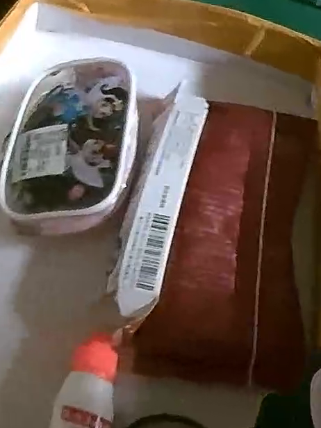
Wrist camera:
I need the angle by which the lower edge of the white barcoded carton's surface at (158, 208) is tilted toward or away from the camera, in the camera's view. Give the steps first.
Normal (right, down, forward): (-0.01, -0.47, -0.88)
Result: toward by 29°
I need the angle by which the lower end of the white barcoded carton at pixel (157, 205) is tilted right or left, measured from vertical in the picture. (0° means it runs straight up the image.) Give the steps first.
Ends: lower (129, 319); upper (194, 94)
Result: left by 16°
